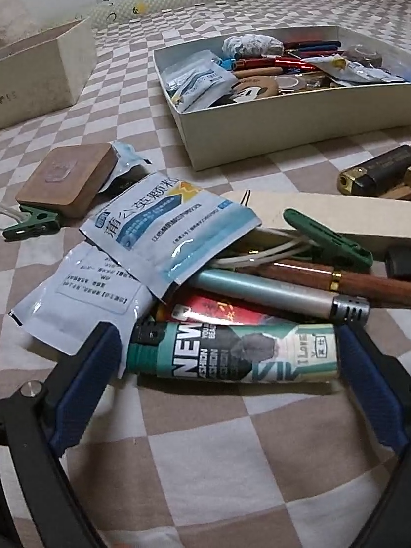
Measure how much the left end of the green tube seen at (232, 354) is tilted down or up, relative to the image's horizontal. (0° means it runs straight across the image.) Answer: 2° up
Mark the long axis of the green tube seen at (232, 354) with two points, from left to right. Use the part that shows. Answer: (127, 346) and (338, 353)
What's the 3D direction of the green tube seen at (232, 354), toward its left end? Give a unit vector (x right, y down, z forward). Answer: x=-0.99, y=-0.02, z=0.15
